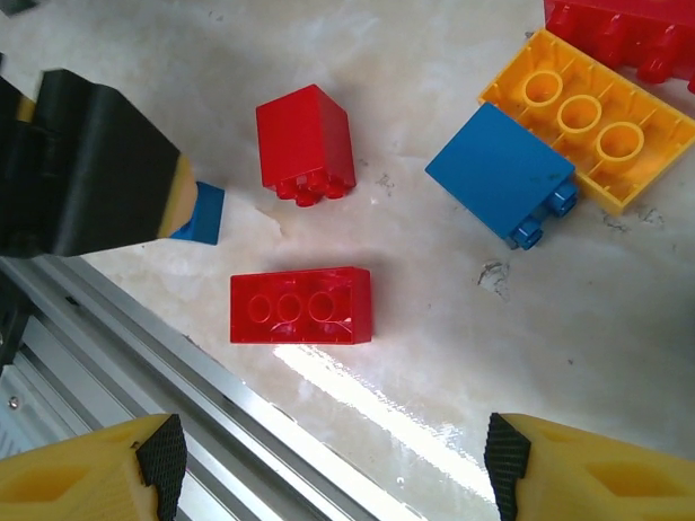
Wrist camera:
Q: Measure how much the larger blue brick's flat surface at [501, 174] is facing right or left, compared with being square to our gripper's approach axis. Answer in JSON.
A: {"direction": "left", "degrees": 32}
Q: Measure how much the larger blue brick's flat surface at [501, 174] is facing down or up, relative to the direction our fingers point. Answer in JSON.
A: {"direction": "up", "degrees": 30}
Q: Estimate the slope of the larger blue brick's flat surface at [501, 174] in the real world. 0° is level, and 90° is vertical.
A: 1°
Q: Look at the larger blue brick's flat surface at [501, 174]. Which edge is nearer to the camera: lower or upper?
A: lower
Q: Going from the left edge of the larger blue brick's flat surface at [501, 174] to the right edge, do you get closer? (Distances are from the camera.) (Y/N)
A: Y
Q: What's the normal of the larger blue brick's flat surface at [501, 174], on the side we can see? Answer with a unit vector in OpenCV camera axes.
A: [-0.45, -0.09, -0.89]
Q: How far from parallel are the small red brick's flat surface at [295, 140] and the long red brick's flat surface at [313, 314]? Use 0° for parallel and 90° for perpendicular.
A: 2°
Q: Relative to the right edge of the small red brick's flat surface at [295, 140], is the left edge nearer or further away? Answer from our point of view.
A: further away
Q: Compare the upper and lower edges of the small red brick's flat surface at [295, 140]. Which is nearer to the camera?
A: lower
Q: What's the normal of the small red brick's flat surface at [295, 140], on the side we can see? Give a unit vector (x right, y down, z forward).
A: [-0.43, -0.10, -0.90]
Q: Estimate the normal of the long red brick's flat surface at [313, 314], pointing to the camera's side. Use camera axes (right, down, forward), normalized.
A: [-0.44, -0.13, -0.89]
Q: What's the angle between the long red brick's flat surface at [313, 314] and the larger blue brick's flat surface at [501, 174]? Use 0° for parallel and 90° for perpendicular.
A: 3°
